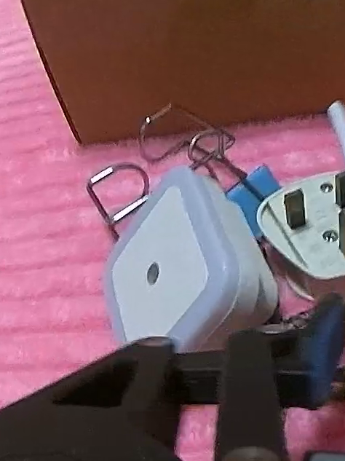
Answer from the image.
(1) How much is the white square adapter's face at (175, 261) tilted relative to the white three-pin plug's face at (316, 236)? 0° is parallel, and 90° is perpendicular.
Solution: 38°
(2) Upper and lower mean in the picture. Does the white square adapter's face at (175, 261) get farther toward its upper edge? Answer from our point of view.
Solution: yes
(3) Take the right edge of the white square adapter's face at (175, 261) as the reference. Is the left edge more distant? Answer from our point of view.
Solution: yes
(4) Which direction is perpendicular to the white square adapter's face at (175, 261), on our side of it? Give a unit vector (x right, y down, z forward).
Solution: [-0.79, -0.31, -0.52]
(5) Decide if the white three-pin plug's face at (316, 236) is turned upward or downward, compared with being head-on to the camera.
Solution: up
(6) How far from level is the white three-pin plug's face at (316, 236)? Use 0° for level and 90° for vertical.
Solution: 3°
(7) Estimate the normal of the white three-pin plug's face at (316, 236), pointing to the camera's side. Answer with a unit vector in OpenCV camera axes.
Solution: [-0.26, -0.59, -0.76]
